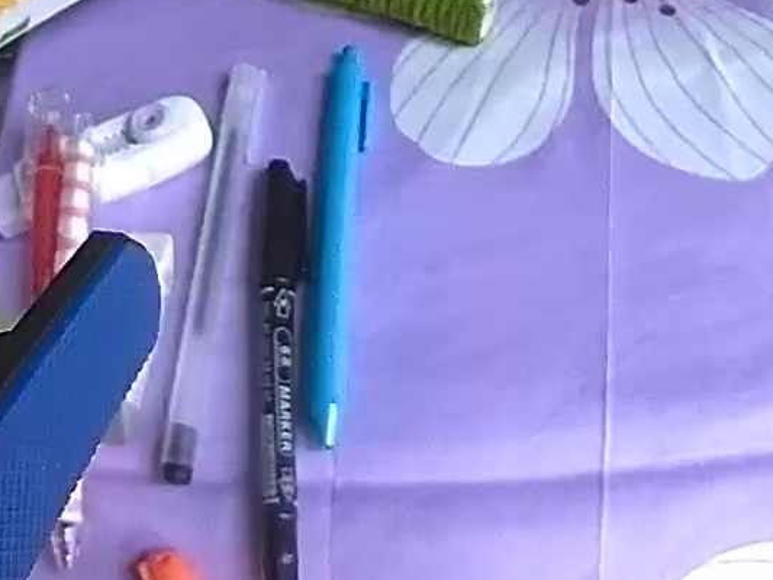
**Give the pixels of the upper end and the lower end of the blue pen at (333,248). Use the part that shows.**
(351,46) and (321,448)

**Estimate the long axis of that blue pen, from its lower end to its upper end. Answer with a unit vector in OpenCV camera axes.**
x=0.03, y=-0.87, z=0.49

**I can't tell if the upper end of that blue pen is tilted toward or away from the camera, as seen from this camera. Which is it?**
Away

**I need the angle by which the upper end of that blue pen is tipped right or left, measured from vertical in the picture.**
4° right

